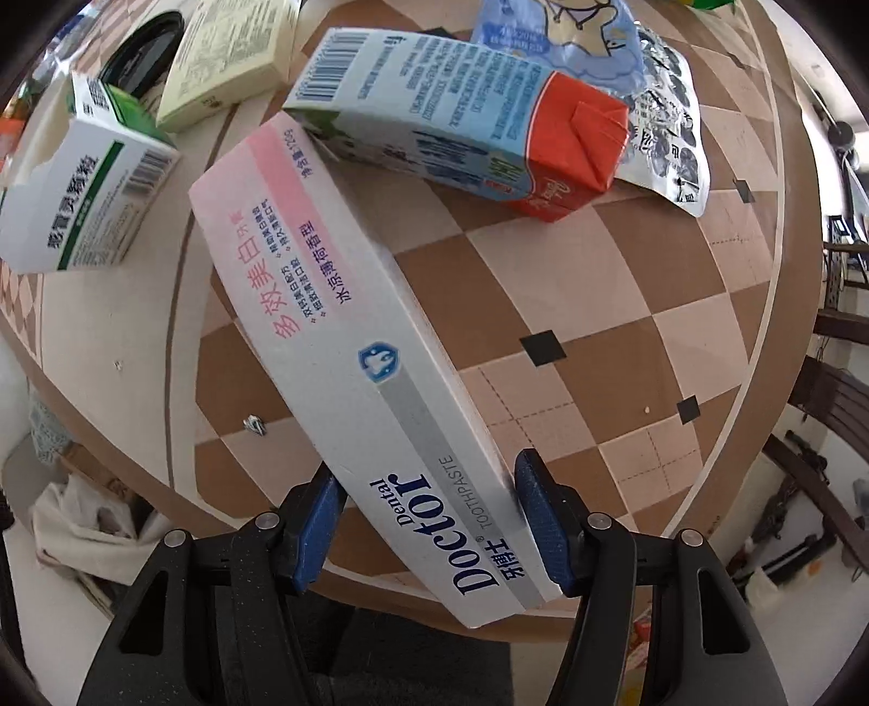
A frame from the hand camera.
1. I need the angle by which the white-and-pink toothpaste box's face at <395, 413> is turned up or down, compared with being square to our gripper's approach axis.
0°.
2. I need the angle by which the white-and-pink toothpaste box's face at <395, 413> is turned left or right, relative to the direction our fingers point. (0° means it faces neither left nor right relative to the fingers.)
2° left.
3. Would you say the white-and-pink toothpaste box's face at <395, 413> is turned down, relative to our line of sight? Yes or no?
Yes.
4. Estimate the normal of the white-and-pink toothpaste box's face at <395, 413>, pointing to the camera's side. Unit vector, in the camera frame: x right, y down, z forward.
x=-0.02, y=0.21, z=-0.98
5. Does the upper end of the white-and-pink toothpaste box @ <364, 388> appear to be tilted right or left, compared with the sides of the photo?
Left.
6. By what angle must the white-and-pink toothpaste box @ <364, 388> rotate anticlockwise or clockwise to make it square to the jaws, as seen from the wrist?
Turn it 29° clockwise.
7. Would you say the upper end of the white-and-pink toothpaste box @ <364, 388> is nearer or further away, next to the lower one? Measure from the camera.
Nearer.
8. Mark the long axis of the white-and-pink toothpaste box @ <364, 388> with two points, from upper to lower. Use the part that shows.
<232, 136> and <528, 622>
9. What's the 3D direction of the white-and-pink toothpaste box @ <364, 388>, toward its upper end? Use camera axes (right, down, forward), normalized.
x=-0.48, y=-0.86, z=-0.17
